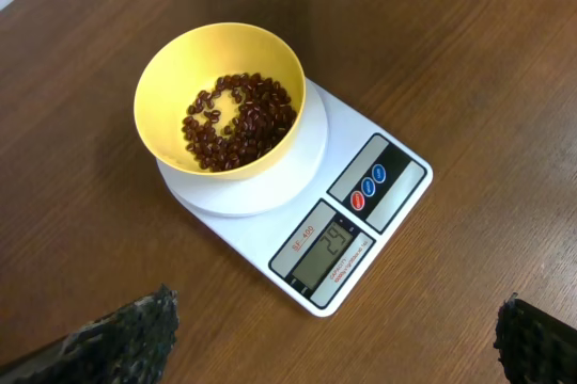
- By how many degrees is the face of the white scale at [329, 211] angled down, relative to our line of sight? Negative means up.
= -10
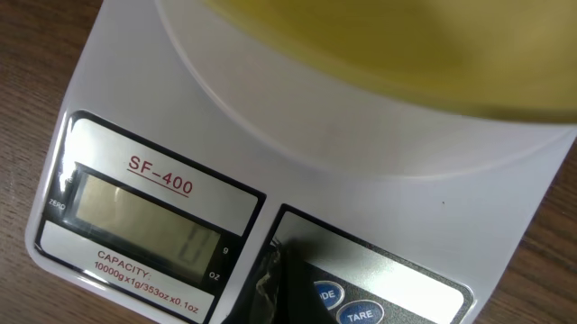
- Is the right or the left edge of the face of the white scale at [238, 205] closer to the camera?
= right
